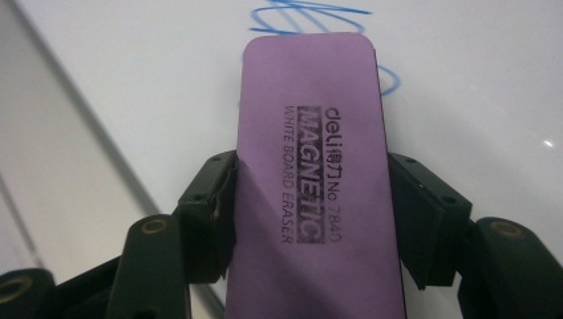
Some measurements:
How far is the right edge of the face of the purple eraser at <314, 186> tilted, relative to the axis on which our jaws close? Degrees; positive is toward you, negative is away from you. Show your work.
Normal (right, down, forward): x=-0.08, y=-0.32, z=-0.94
Line between the fingertips: x=1.00, y=0.01, z=0.01
Result: 5
